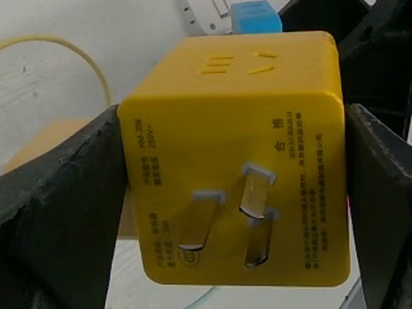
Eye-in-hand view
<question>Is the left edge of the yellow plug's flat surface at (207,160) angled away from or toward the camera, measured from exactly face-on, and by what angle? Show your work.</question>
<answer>Normal (right, down, forward): x=-0.22, y=0.42, z=-0.88
Result: Away from the camera by 14 degrees</answer>
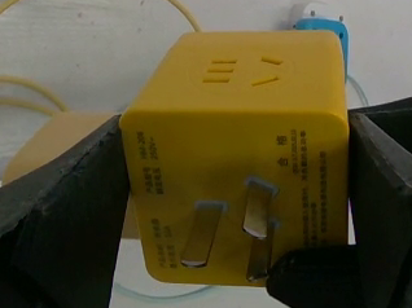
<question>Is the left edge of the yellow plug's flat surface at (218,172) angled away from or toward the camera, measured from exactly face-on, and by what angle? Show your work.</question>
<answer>Normal (right, down, forward): x=-0.20, y=0.49, z=-0.85
Result: Away from the camera by 12 degrees</answer>
